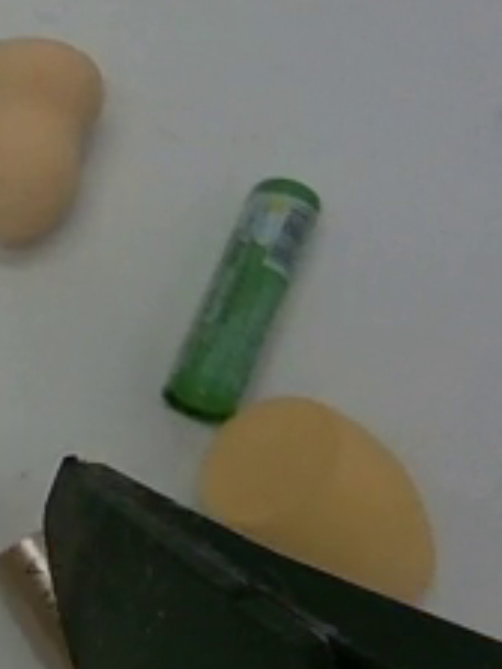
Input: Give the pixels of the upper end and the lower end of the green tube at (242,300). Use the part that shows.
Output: (290,179) and (195,416)
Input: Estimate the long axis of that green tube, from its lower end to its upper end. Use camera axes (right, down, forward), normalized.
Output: x=0.32, y=-0.88, z=0.35
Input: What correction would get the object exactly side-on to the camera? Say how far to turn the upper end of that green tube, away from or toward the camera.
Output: turn it toward the camera by 22 deg
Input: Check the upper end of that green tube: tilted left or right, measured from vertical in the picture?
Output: right
